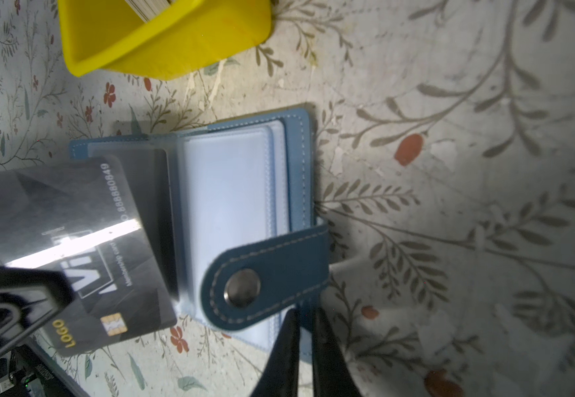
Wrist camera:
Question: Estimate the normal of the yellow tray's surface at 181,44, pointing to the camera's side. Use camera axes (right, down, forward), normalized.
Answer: x=0.21, y=0.93, z=0.29

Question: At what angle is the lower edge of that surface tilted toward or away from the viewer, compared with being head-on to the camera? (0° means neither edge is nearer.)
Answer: 72° away from the viewer.

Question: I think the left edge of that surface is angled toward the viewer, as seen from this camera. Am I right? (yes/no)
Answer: Yes.

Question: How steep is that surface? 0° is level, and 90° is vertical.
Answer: 75°.

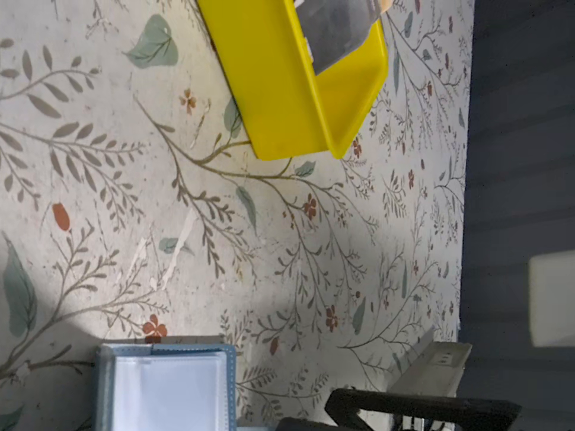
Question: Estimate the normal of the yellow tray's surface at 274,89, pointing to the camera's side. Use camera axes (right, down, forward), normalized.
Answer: x=-0.47, y=0.58, z=-0.67

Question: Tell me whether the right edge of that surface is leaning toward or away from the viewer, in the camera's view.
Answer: Toward the viewer.

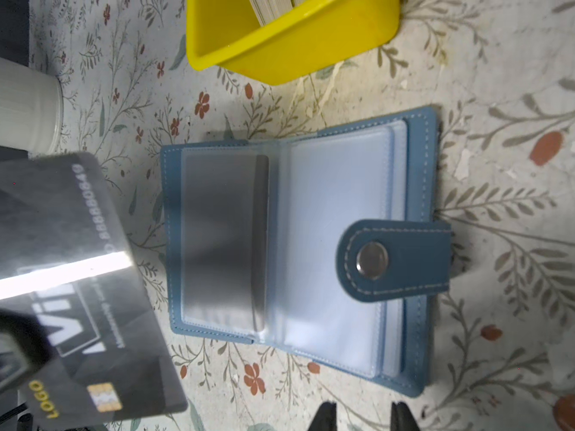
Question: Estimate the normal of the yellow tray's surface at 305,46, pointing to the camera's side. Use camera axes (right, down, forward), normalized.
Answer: x=0.14, y=0.99, z=0.05

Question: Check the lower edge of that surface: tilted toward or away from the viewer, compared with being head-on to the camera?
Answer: Away from the viewer.

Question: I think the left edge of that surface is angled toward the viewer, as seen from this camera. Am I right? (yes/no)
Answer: Yes.

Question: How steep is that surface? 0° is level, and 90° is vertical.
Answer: 77°.

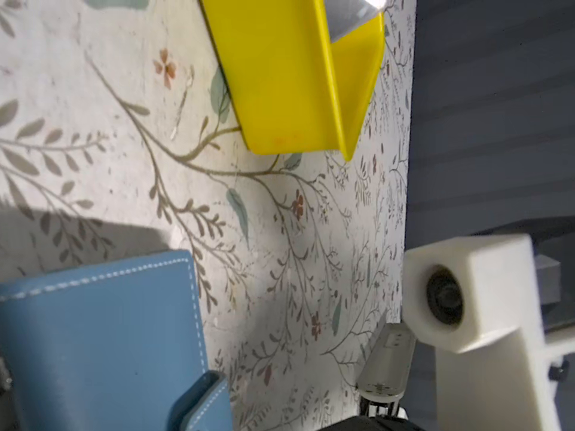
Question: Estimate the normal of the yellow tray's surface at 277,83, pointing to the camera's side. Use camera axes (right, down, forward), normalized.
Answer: x=-0.41, y=0.63, z=-0.65

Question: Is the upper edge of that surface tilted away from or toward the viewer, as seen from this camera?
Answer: Toward the viewer.

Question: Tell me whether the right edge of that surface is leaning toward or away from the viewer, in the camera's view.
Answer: Toward the viewer.

